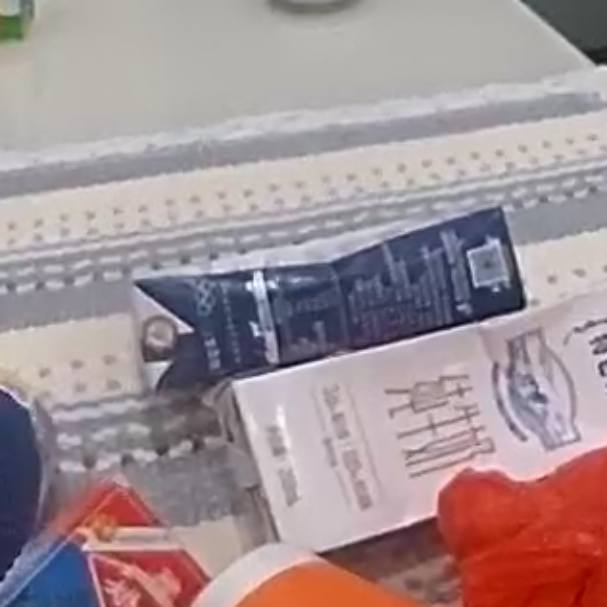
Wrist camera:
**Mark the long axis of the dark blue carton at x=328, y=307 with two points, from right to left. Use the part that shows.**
x=518, y=260 and x=138, y=350

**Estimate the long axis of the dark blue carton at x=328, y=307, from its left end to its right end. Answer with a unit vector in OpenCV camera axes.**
[0.96, -0.23, 0.13]

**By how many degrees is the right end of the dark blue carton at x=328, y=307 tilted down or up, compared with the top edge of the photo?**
Up by 13 degrees

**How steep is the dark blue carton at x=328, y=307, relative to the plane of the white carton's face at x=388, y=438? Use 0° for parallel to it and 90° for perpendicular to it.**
14 degrees

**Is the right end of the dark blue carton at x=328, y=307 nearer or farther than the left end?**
Farther

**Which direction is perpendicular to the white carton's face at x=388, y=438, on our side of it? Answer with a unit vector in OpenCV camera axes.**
[0.32, -0.22, -0.92]

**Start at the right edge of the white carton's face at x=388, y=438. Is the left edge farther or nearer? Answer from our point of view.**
Nearer

